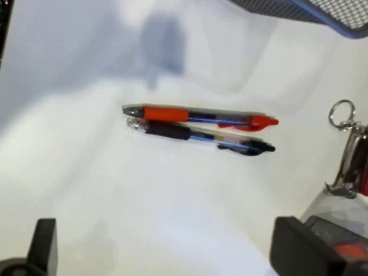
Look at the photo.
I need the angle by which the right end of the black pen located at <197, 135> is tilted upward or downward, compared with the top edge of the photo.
11° downward.

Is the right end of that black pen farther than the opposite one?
Yes.

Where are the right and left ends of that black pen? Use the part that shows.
<274, 150> and <126, 121>

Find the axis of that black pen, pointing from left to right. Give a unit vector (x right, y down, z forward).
[0.85, 0.18, 0.50]

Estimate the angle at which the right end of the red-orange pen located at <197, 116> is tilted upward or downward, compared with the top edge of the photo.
5° downward.

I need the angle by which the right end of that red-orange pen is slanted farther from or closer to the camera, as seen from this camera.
32° farther from the camera.

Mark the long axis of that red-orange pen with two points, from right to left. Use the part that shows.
<278, 123> and <122, 109>

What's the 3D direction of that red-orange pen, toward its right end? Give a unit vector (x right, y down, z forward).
[0.87, 0.07, 0.49]

